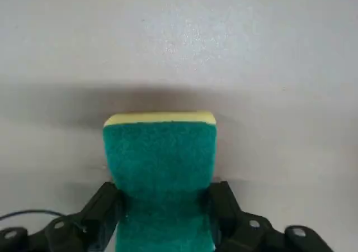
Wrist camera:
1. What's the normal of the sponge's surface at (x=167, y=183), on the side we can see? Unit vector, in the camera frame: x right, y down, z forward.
x=0.02, y=0.28, z=-0.96
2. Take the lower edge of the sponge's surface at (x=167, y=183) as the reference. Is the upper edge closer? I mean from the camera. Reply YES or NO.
YES
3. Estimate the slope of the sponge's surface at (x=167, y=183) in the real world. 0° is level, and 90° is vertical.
3 deg
